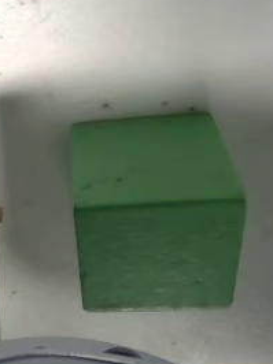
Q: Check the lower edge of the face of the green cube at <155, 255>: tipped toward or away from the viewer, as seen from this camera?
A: Away from the viewer
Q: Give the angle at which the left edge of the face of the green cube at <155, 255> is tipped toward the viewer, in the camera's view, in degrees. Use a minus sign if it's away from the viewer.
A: 8
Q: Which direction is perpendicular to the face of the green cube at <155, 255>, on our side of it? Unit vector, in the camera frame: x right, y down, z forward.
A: (0.08, 0.57, -0.82)
